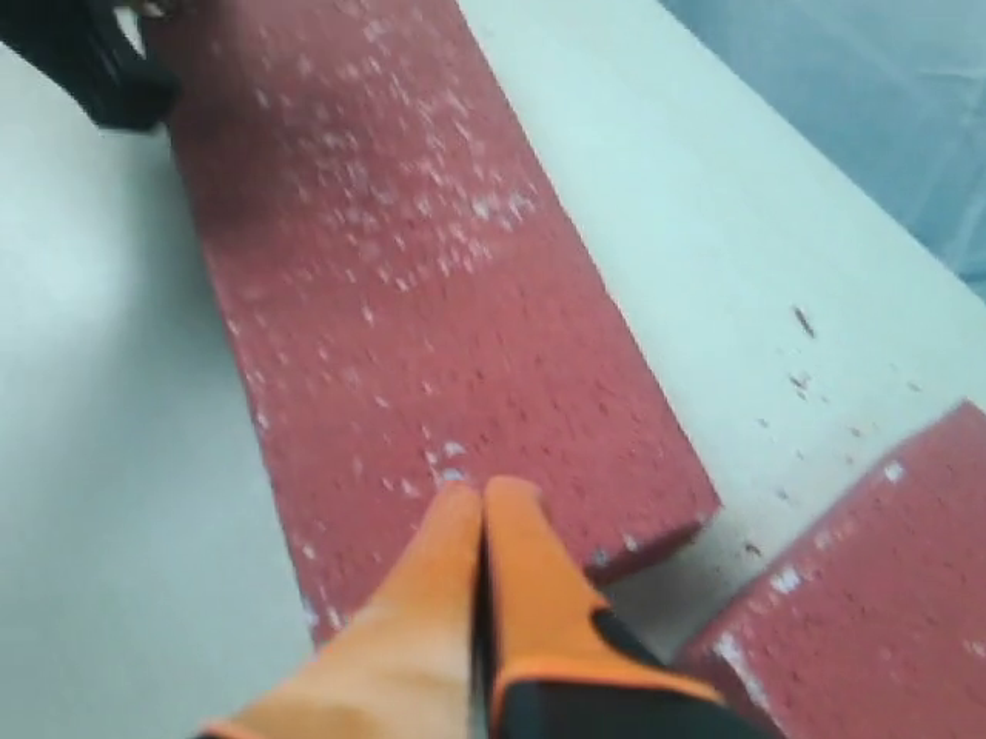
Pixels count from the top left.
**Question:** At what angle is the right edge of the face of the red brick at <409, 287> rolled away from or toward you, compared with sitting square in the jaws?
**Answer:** away by 2°

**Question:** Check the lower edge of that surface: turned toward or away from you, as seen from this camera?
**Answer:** toward

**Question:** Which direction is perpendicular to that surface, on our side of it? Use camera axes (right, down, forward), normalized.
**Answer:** x=0.06, y=-0.43, z=-0.90

